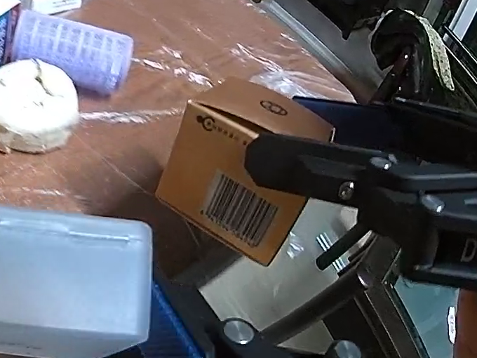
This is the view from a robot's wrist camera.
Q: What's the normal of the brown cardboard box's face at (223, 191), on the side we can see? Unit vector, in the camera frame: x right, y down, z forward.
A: (-0.27, 0.36, -0.89)
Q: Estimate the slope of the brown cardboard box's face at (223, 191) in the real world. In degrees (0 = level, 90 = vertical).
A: 76°
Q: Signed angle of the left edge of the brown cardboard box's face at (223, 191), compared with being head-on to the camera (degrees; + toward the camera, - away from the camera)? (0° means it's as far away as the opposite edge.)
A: -19
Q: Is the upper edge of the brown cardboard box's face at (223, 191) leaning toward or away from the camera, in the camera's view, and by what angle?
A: 24° toward the camera
